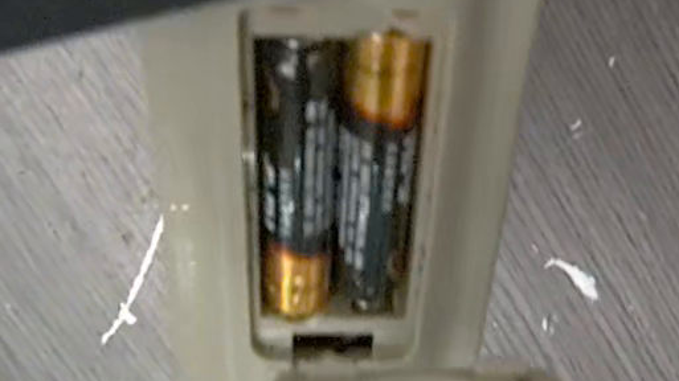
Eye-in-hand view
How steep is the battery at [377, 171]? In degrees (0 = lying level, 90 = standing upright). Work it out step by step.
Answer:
Ends: upper [385, 31]; lower [369, 313]
Axis, lower to upper (right, down, forward): [0.02, -0.75, -0.66]
Up: [-0.05, 0.26, -0.96]
Result: 26 deg
